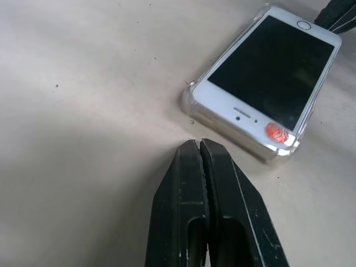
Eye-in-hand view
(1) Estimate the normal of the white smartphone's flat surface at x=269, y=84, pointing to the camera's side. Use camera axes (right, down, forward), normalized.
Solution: x=0.15, y=-0.48, z=-0.86
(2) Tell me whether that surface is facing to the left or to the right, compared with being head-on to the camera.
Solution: right
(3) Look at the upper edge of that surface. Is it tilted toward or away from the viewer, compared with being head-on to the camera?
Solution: away
